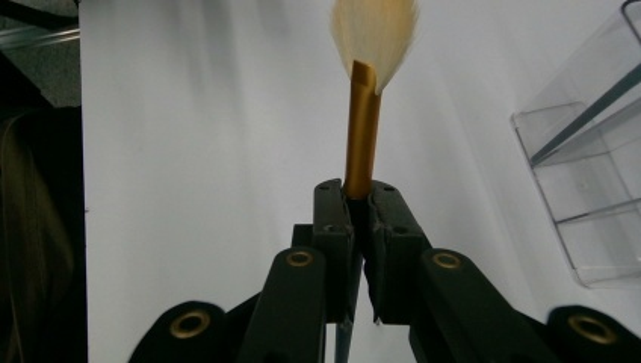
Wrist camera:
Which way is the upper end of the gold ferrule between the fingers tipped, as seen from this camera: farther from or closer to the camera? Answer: closer to the camera
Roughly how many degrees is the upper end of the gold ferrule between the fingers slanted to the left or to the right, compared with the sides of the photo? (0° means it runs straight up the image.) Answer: 4° to the right
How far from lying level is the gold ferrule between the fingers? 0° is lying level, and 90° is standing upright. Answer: 46°
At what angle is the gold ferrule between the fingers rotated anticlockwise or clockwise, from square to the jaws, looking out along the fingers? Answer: 0°
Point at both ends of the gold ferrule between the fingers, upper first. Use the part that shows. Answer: (367, 61) and (357, 198)
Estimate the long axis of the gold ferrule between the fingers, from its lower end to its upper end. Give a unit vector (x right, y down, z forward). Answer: x=0.01, y=-0.89, z=-0.47
